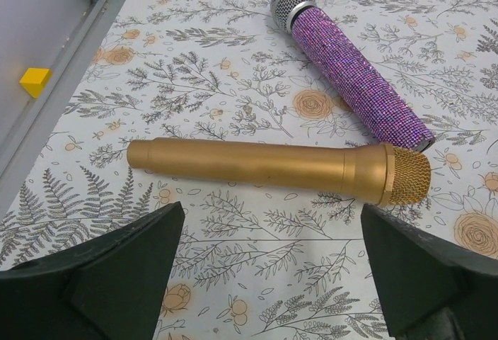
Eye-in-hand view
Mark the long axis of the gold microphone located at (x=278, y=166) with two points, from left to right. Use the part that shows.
(x=127, y=151) and (x=430, y=181)
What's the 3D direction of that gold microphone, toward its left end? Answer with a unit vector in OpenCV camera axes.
x=-0.96, y=-0.10, z=0.26
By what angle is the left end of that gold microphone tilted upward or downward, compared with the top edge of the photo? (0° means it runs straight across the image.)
6° upward
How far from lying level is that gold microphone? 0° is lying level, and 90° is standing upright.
6°
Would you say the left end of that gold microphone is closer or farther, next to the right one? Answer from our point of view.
farther
